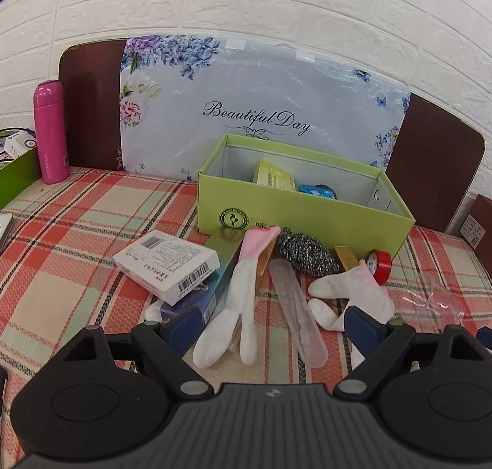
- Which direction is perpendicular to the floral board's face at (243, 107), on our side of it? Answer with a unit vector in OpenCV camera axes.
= [-0.09, 0.59, -0.80]
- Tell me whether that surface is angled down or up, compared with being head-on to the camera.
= down
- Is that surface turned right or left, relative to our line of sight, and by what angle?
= 7 deg left
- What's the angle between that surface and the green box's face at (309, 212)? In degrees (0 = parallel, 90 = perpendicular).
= 4 deg
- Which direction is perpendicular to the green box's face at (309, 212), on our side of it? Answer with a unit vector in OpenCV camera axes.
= [-0.13, 0.63, -0.77]
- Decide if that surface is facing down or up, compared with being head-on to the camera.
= down
